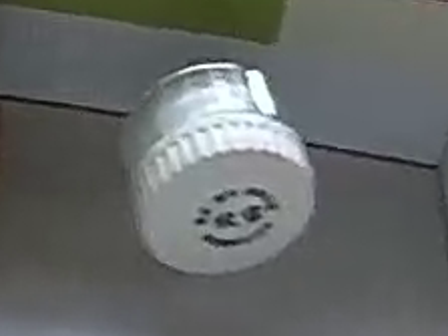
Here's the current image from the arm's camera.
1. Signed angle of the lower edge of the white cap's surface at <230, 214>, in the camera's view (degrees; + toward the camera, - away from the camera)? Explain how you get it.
Normal (right, down, forward): [0.22, 0.68, -0.70]
Result: -46
